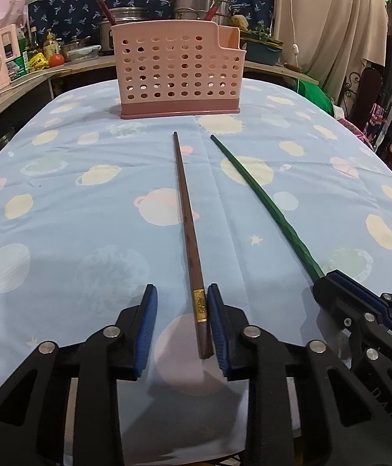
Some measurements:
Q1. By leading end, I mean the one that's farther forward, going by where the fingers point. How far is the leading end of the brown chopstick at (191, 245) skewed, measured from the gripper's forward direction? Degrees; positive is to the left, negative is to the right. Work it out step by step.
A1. Ends: upper (174, 131); lower (206, 359)
Axis, lower to upper (right, down, forward): x=-0.13, y=-0.77, z=0.62
Fingers: x=-0.08, y=-0.27, z=0.96
Result: 6

